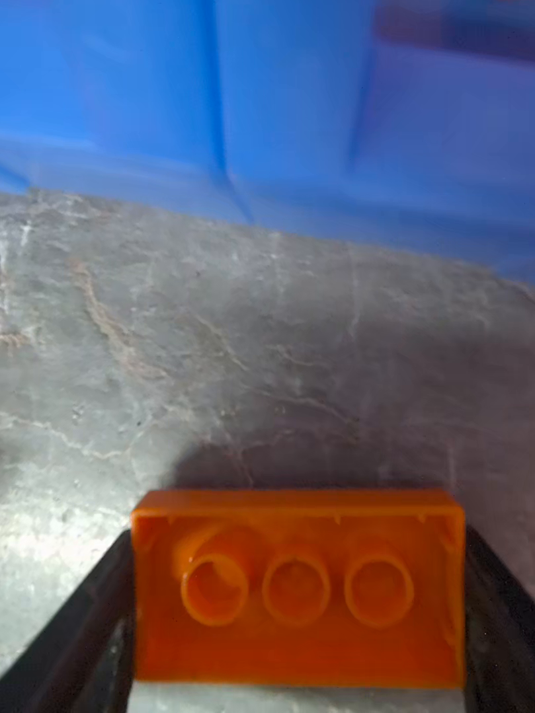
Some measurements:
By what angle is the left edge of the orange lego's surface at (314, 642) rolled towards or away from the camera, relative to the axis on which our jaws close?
3° away from the camera
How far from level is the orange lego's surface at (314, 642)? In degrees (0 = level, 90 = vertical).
3°
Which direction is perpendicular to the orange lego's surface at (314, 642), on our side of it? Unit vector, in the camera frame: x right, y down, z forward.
[-0.08, 0.04, -1.00]
